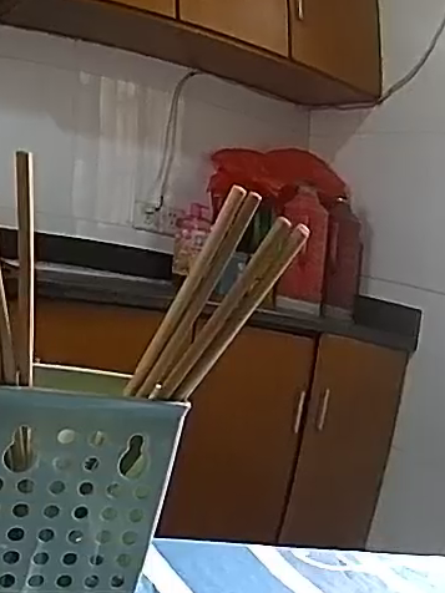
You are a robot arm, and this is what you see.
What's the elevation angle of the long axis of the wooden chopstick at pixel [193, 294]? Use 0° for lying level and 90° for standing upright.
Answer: 66°.
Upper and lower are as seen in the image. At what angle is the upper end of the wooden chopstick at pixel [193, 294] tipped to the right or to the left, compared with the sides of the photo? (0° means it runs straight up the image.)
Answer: To the right by 29°.
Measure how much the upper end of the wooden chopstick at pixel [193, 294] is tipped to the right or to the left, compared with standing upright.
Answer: To the right by 21°.
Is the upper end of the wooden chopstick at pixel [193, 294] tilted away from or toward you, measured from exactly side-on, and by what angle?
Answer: Toward me by 13°.
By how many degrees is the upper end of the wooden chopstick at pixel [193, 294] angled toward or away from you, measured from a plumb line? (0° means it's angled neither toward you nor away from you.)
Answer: Toward me by 11°.
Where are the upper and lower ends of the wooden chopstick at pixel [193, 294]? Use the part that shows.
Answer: [249, 189] and [132, 398]
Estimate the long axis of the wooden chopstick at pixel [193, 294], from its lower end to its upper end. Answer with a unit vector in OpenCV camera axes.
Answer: (0.52, -0.83, -0.19)
